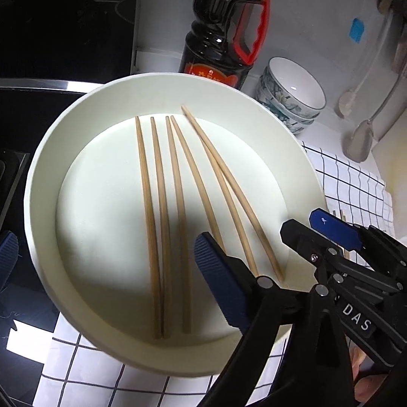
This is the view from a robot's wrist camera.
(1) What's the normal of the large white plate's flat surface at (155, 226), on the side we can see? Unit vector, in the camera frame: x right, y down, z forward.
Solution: x=0.37, y=-0.39, z=-0.84
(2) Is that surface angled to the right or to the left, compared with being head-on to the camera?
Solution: Right.
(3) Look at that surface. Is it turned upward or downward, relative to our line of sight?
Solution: Up.
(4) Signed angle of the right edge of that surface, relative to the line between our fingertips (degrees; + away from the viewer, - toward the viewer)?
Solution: -1
